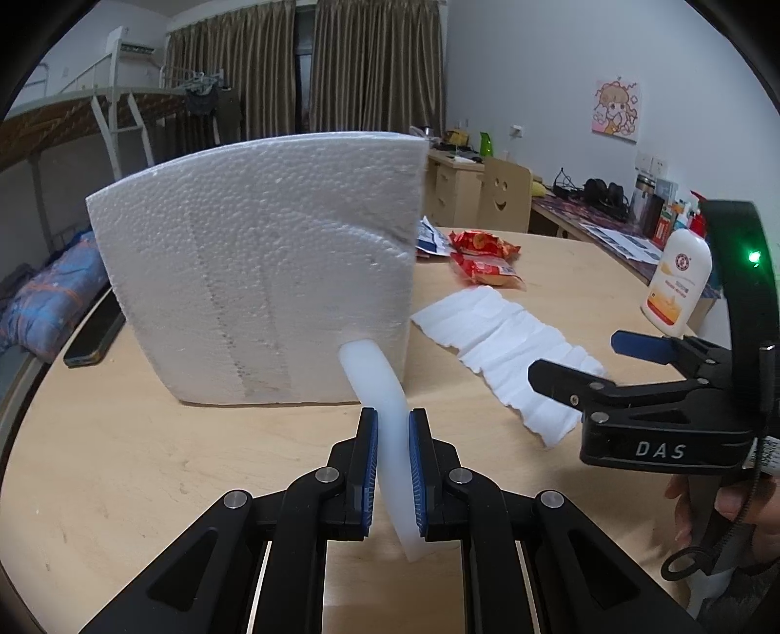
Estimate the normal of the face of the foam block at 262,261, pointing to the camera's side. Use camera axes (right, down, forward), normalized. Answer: (0.14, 0.60, -0.79)
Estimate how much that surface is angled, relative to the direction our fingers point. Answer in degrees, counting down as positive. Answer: 26
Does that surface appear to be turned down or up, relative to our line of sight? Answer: down
